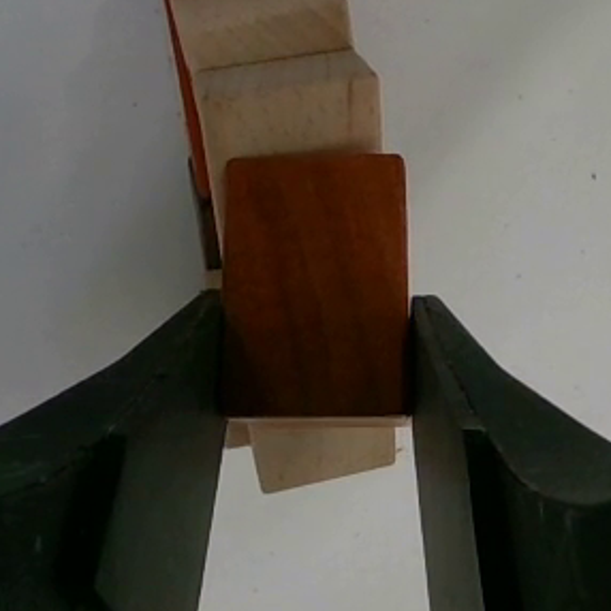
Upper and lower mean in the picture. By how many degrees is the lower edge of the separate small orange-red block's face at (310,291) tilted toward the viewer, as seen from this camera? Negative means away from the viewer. 6
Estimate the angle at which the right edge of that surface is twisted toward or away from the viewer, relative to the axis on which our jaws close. 0 deg
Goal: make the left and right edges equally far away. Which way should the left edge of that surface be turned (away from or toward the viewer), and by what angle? turn it toward the viewer by 3 deg
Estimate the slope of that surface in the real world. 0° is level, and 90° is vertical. 41 deg
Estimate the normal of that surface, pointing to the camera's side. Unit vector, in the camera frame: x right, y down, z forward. x=-0.05, y=-0.08, z=-1.00
